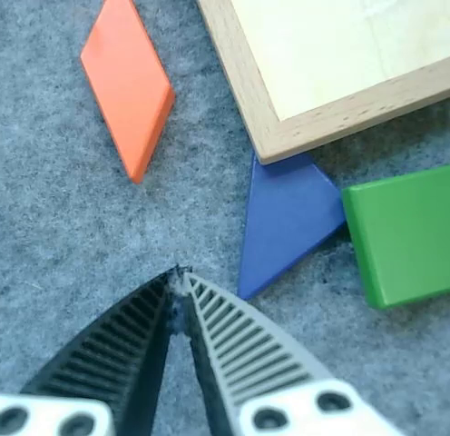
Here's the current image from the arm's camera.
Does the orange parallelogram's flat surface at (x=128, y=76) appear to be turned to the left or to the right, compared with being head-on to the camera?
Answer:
Left.
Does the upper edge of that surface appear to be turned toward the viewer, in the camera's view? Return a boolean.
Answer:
False
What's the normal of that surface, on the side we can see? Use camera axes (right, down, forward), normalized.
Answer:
(-0.32, -0.11, -0.94)
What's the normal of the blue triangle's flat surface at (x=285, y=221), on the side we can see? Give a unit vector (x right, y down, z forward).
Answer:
(-0.17, -0.10, -0.98)
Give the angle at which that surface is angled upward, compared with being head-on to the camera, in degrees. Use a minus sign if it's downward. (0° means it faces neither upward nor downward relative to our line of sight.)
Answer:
5
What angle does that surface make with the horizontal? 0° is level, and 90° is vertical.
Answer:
2°.
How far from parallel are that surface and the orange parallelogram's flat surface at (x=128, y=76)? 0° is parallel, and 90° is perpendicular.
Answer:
9°.
